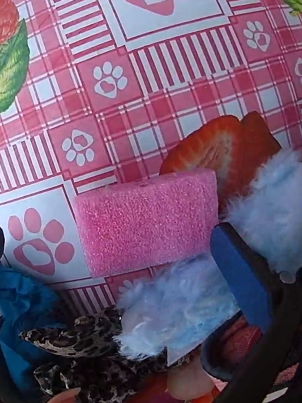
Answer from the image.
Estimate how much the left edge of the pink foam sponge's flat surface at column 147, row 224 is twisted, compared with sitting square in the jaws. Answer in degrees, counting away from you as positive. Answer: 6
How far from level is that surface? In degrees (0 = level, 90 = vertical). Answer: 3°
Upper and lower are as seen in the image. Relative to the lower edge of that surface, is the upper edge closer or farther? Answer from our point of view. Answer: Closer
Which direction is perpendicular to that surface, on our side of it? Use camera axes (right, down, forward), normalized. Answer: x=0.09, y=0.27, z=-0.96
